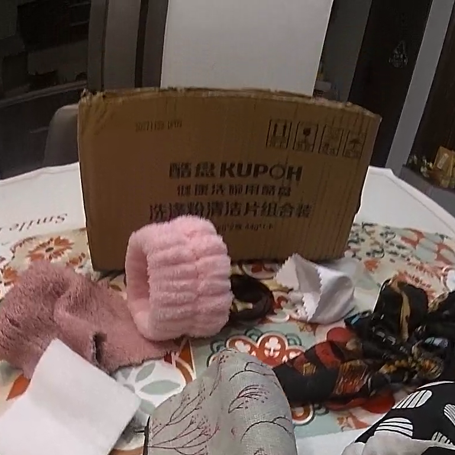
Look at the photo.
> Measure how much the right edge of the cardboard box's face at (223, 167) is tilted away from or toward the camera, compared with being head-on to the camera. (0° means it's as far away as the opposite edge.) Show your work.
Normal (right, down, forward): (0.17, 0.44, -0.88)
Result: 10° away.
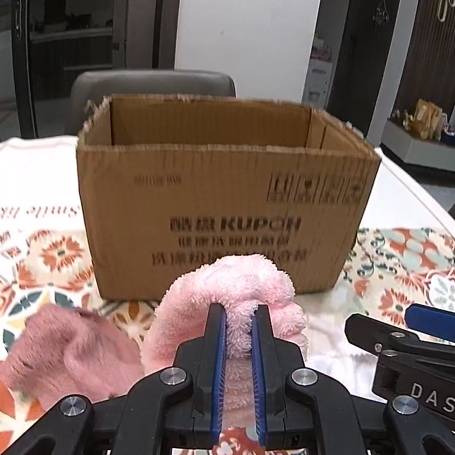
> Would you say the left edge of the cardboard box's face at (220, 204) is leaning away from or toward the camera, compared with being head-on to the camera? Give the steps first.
Normal (right, down, forward): (0.14, 0.60, -0.79)
Result: Toward.
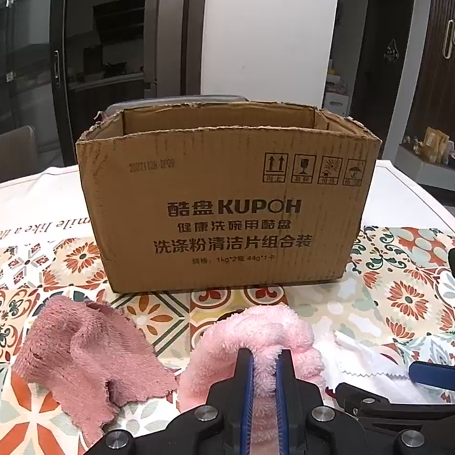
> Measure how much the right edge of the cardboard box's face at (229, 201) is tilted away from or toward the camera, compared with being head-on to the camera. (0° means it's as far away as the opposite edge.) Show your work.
Normal (right, down, forward): (0.07, 0.54, -0.84)
Result: 5° away.
